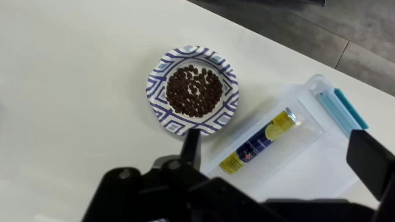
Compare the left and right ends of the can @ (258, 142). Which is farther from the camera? Left
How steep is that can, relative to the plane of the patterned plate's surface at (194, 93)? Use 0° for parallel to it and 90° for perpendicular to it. 3 deg
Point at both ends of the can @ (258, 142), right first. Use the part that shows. (293, 113) and (224, 172)
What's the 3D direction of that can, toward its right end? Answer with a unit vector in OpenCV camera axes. (0.72, -0.66, -0.23)
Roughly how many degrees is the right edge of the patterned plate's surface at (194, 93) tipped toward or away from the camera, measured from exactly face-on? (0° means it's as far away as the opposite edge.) 4 deg toward
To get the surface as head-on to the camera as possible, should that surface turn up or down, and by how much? Turn it 8 deg up
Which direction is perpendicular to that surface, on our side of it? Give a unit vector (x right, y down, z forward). (-0.05, 0.20, -0.98)
